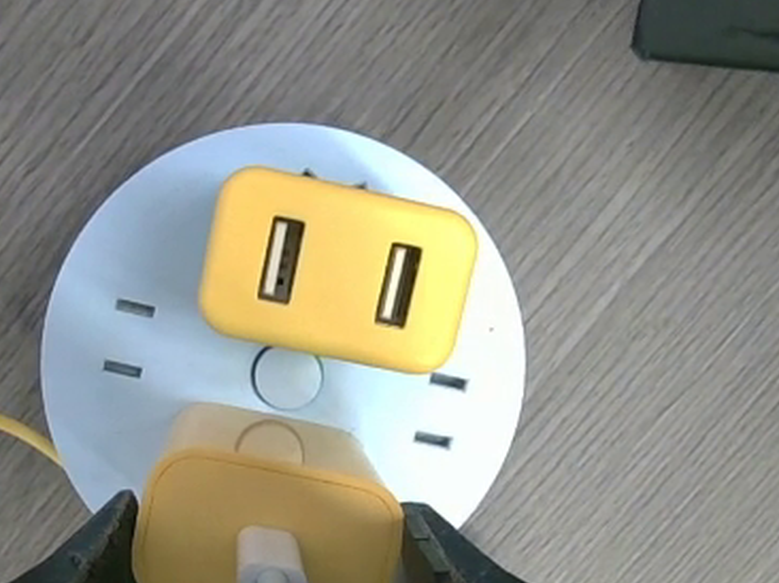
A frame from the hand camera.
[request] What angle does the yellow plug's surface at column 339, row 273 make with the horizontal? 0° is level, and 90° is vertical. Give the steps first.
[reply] Normal (right, down, forward): (0.14, 0.06, -0.99)
Up: (0.20, 0.08, -0.98)
Result: 3 degrees
